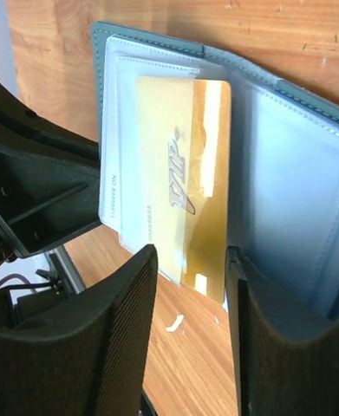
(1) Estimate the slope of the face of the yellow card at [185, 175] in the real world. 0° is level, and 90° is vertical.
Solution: 13°.
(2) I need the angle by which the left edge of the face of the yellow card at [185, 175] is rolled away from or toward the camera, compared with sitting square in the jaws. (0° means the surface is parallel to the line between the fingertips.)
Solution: Away by 43°.
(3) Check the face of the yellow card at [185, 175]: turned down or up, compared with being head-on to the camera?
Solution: Down.
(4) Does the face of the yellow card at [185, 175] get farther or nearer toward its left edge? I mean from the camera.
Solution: Farther.
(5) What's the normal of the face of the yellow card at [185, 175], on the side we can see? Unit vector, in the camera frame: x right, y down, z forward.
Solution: [-0.75, 0.21, -0.62]
